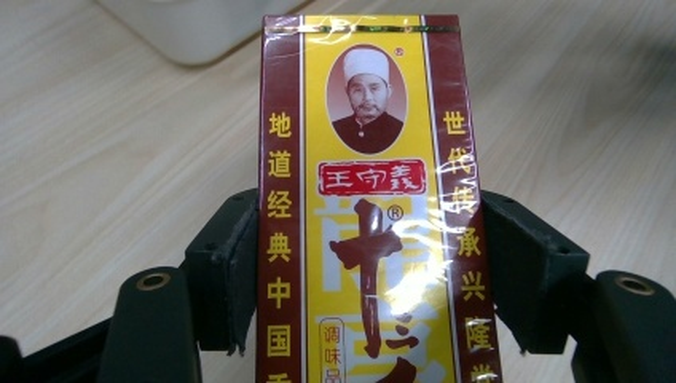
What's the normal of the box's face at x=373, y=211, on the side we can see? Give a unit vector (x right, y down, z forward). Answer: x=0.02, y=-0.26, z=-0.97
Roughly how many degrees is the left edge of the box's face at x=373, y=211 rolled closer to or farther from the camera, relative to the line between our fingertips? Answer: Closer by 1°.
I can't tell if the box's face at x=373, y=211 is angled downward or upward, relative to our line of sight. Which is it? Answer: Up.
